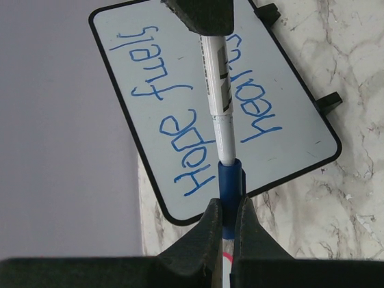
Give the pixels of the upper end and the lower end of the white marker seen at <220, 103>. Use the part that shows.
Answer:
<212, 34> and <228, 166>
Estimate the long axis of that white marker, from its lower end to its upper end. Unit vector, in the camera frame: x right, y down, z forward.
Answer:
[-0.15, -0.92, -0.35]
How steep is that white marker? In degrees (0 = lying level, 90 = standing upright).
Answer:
18 degrees.
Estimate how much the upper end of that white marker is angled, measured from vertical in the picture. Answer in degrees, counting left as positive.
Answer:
7
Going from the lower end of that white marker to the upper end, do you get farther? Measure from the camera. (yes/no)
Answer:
No.
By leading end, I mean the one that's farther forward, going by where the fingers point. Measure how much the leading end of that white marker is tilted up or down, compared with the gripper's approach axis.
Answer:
Up by 66 degrees.
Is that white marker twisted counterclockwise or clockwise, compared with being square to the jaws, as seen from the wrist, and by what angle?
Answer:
Counterclockwise by 5 degrees.
